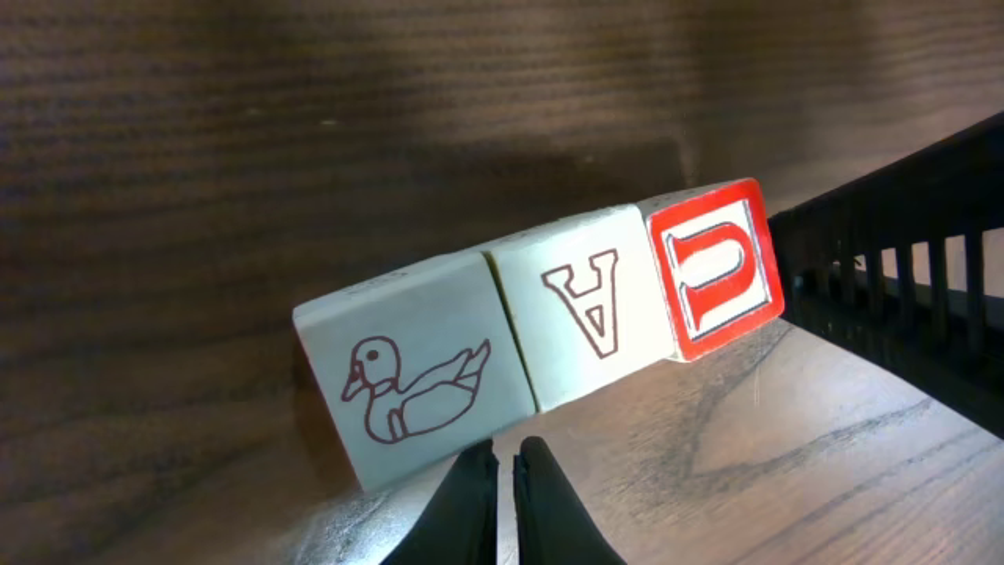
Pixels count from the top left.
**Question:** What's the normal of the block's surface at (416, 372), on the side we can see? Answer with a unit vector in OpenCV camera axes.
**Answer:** (0.33, 0.02, -0.94)

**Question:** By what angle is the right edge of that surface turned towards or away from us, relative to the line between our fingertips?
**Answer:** Away from us by 20 deg

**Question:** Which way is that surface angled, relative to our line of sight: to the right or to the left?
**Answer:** To the right

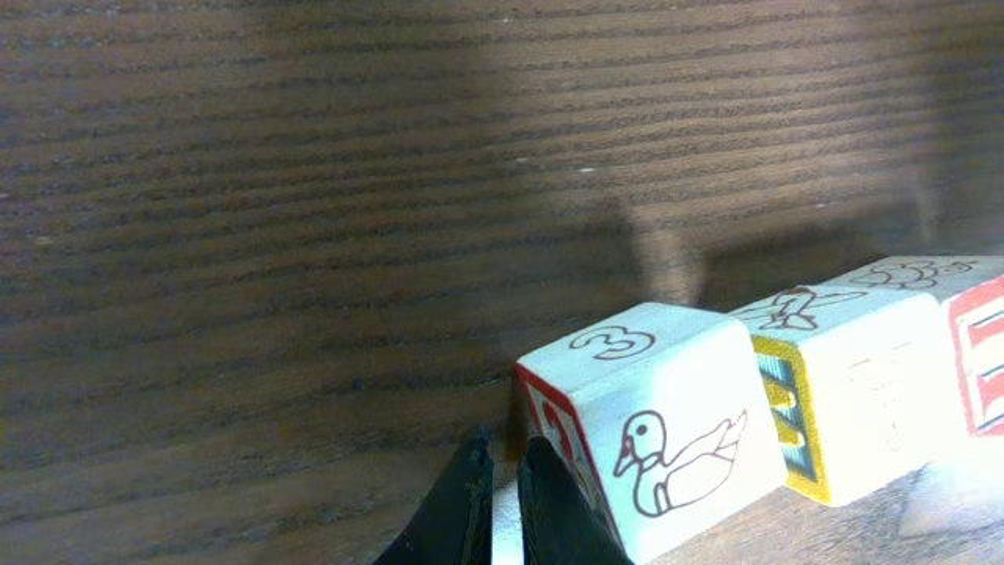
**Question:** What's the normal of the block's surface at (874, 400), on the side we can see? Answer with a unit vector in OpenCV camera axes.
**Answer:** (0.19, 0.04, -0.98)

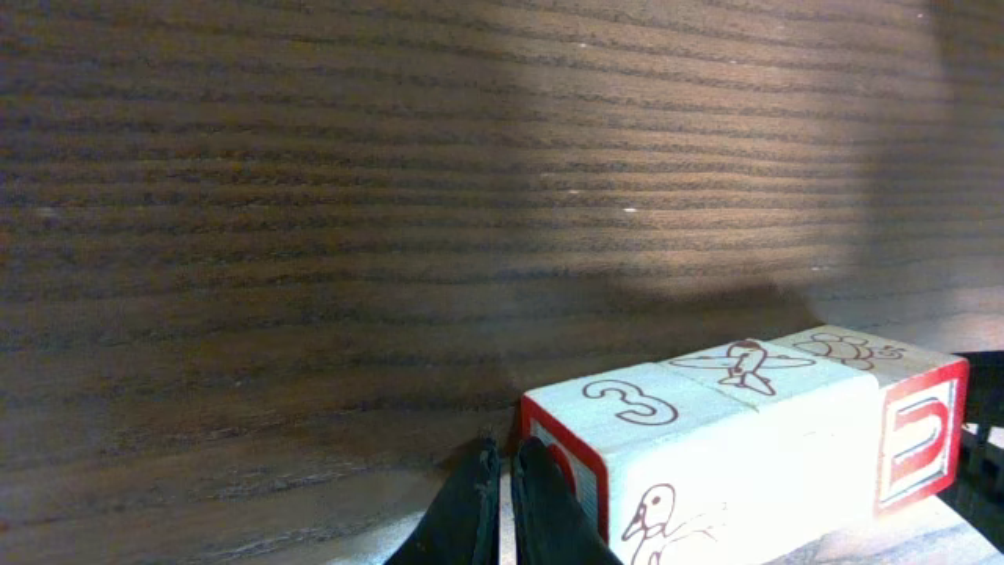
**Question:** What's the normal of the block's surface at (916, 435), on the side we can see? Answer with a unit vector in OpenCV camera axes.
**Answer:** (0.37, 0.17, -0.92)

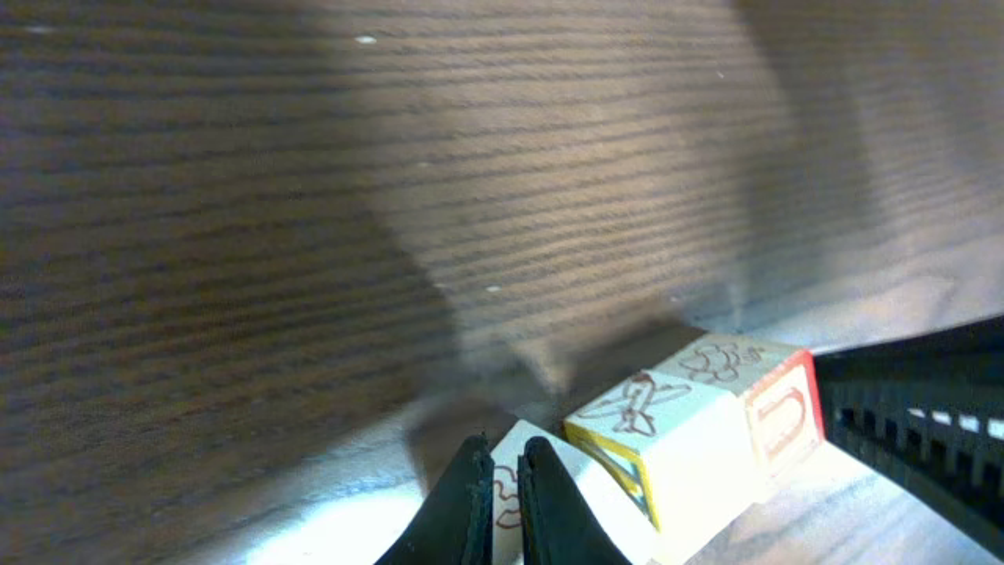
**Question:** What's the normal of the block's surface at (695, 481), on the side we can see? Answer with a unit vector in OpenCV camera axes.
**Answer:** (0.45, 0.07, -0.89)

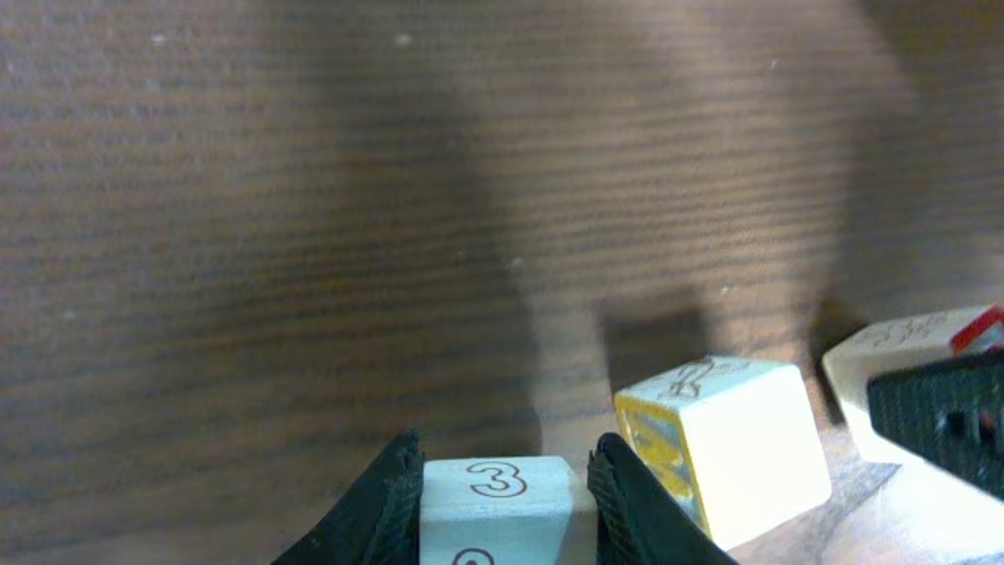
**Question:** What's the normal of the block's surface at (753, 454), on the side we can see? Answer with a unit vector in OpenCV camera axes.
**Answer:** (0.21, -0.08, -0.97)

